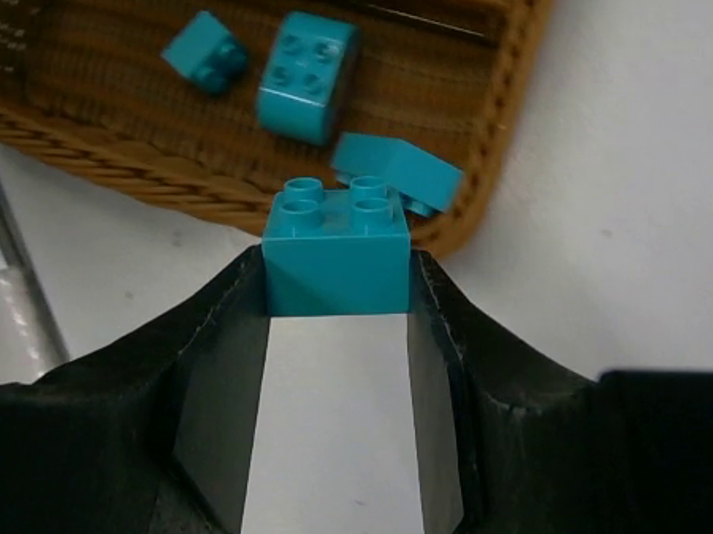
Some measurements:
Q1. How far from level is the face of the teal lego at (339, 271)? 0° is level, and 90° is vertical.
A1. 28°

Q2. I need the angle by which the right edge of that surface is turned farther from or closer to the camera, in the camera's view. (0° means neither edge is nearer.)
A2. Closer by 1°

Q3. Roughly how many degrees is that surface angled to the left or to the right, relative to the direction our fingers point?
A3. Right by 1°

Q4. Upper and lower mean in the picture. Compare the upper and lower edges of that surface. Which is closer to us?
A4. Upper

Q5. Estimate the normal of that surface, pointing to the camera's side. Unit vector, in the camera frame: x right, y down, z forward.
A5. [0.00, 0.42, -0.91]

